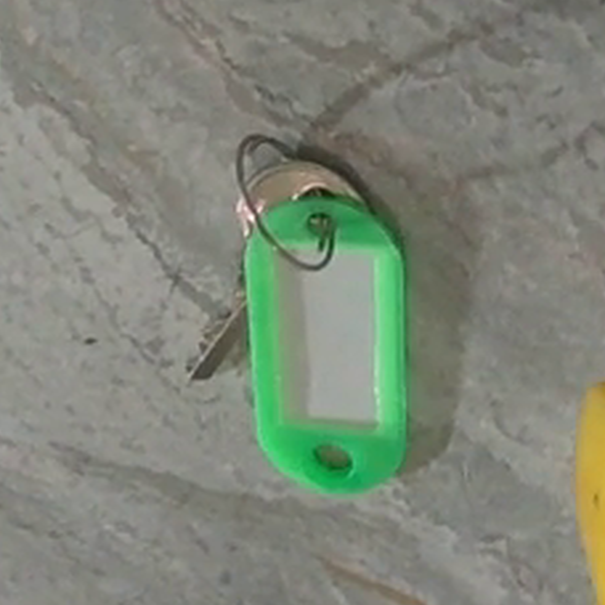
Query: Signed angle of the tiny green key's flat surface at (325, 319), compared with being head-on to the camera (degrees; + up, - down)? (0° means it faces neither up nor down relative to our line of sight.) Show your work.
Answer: Normal (right, down, forward): [-0.18, 0.57, -0.80]
Result: -36
